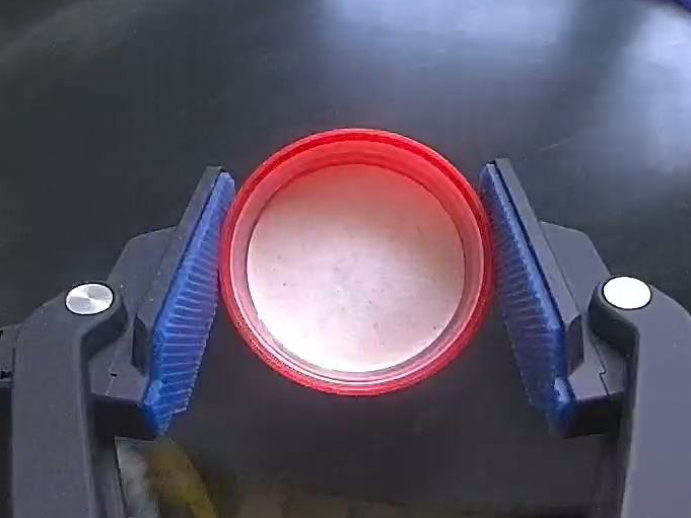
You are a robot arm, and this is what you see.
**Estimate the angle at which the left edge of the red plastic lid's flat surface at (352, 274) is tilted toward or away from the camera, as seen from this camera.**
toward the camera by 5 deg

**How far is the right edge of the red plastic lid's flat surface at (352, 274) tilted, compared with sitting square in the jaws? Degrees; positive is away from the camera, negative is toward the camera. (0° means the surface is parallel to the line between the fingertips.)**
4

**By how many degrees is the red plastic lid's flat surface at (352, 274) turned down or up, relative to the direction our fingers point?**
up by 43 deg

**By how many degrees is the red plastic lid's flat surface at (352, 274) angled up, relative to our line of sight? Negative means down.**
5

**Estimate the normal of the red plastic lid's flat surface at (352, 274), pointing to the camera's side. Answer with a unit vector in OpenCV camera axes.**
x=0.08, y=-0.11, z=-0.99

